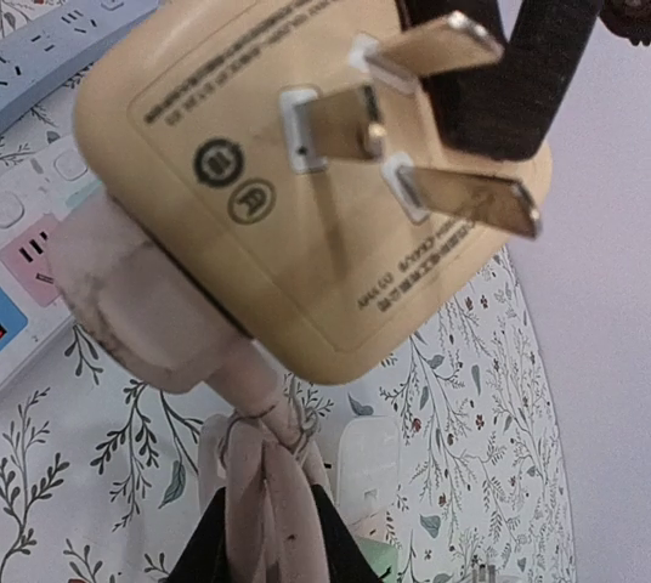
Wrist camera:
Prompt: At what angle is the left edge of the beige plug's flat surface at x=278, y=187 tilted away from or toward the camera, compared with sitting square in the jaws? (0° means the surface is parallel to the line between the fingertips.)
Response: toward by 11°

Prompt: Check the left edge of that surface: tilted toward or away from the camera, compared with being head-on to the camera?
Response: toward

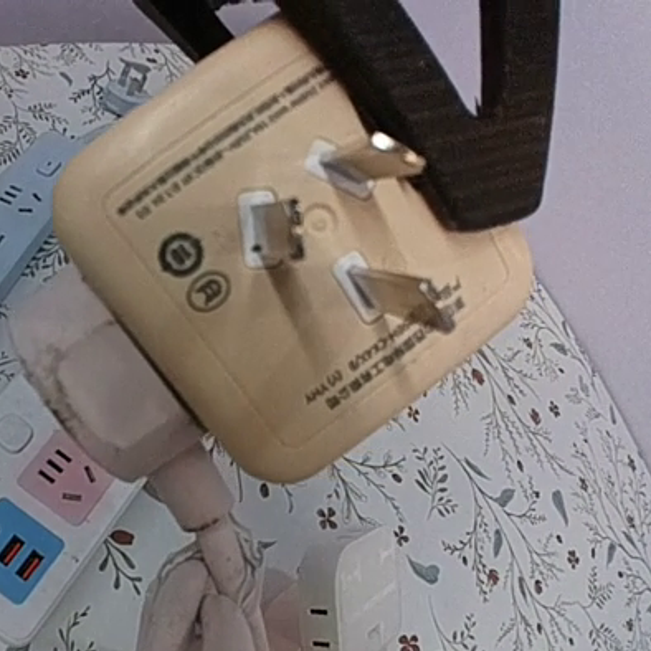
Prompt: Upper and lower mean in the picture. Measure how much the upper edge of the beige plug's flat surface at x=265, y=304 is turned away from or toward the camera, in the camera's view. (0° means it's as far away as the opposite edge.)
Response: toward by 9°

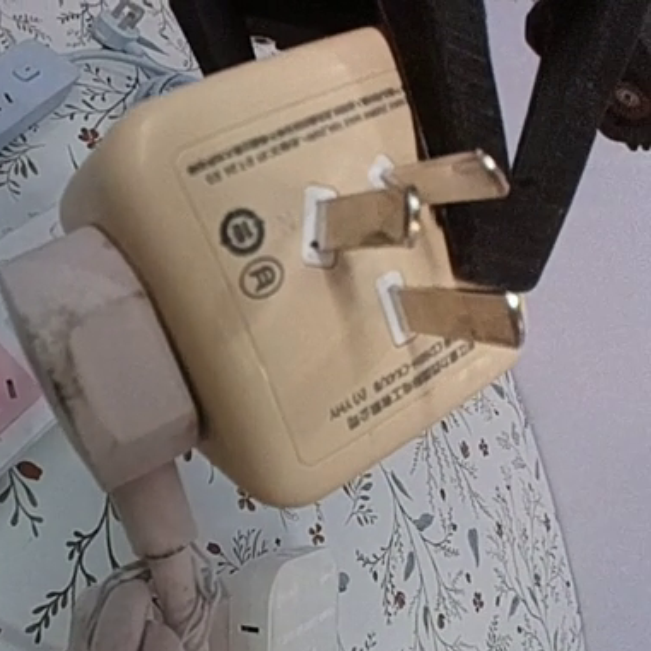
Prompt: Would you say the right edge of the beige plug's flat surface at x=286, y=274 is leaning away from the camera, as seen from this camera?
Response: yes

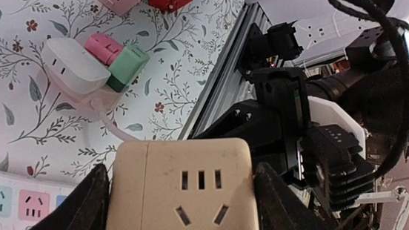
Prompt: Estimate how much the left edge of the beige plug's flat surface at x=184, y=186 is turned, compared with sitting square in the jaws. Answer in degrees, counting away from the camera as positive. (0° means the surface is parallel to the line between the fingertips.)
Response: 0

